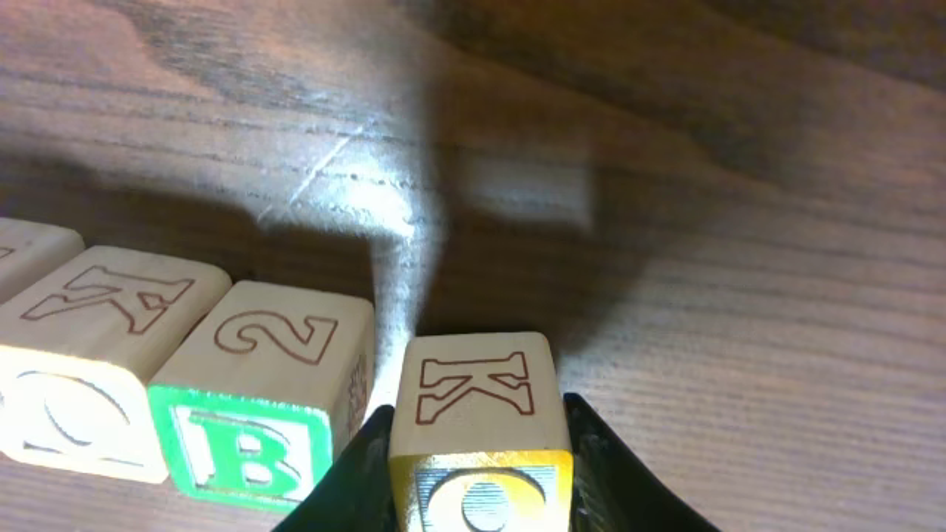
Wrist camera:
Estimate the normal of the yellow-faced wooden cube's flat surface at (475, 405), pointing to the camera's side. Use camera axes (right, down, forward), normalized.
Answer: x=-0.03, y=-0.85, z=-0.52
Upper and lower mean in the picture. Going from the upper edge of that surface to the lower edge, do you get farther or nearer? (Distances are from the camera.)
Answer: Nearer.
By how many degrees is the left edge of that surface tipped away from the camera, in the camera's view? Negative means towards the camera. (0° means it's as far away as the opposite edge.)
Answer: 2
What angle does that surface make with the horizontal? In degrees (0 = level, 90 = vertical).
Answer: 89 degrees.
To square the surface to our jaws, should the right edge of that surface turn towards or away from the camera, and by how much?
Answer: Turn it 2 degrees away from the camera.
